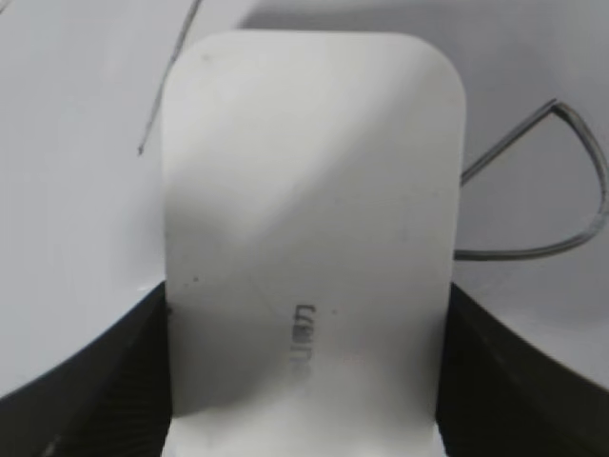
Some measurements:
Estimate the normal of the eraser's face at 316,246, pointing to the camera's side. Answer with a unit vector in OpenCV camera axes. x=-0.03, y=0.20, z=-0.98
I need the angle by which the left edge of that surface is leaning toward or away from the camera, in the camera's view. 0 degrees
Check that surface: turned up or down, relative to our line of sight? Down
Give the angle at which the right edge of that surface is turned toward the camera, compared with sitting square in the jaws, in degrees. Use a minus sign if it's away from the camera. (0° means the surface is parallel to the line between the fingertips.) 3
